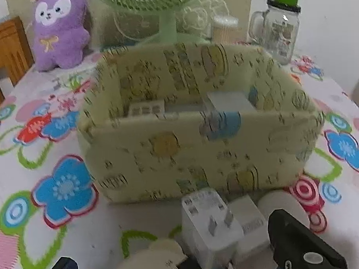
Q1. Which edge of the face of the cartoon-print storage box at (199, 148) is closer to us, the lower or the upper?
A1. the upper edge

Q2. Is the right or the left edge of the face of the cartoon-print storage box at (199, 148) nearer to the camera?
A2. the left edge

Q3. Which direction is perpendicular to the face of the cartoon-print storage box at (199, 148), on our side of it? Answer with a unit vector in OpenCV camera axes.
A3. x=0.12, y=0.67, z=-0.73

